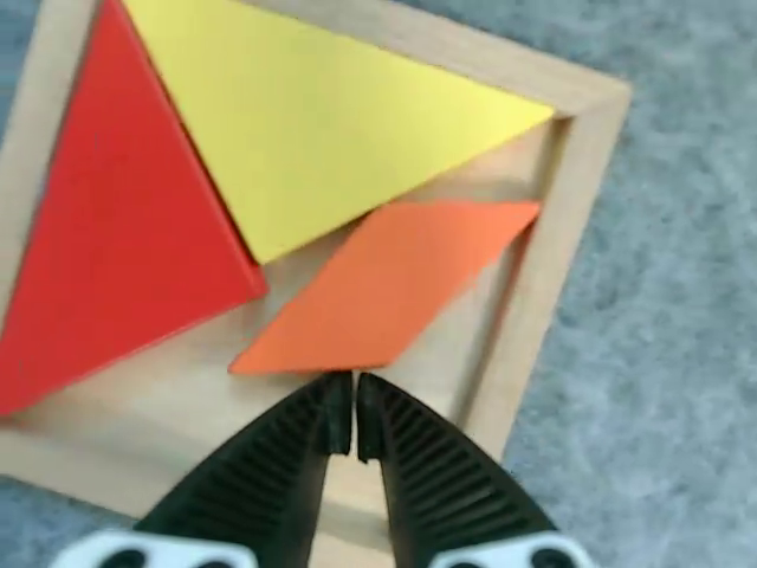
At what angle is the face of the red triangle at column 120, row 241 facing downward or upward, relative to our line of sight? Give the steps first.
Normal (right, down, forward): x=-0.05, y=0.09, z=-0.99
Result: Downward by 2 degrees
